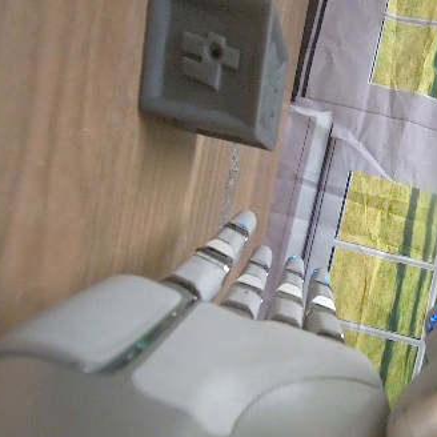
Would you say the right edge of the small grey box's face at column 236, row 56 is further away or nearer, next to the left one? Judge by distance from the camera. Nearer.
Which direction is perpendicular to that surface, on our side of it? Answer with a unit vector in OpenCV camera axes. (-0.35, 0.07, -0.93)
